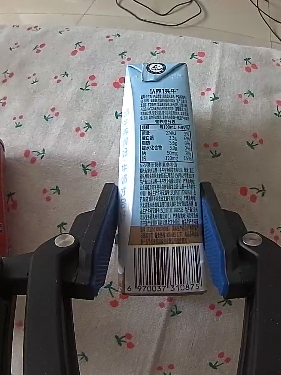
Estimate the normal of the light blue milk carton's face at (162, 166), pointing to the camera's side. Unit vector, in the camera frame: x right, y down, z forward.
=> (-0.05, -0.33, -0.94)
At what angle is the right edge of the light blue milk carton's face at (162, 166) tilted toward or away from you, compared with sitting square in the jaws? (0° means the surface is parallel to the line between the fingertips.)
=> 0 degrees
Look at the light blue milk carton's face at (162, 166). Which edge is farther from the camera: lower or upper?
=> upper
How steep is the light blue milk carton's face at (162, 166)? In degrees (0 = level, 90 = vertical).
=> 4 degrees
